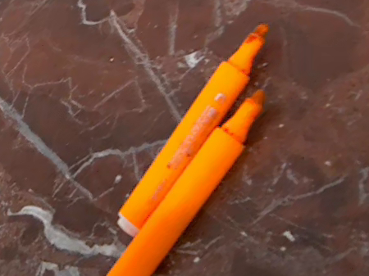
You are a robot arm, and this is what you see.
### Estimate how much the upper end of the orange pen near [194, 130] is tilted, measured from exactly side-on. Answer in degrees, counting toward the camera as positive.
-3

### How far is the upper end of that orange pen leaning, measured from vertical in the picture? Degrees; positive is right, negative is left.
36

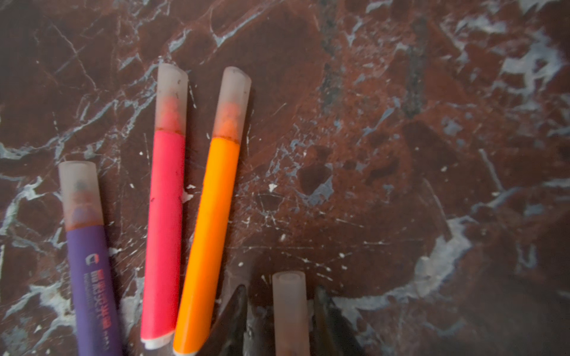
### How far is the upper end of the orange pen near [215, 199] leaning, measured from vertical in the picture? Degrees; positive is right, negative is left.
10

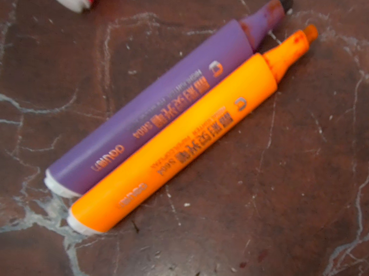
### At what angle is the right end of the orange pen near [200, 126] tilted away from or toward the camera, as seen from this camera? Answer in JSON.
{"direction": "toward", "degrees": 5}

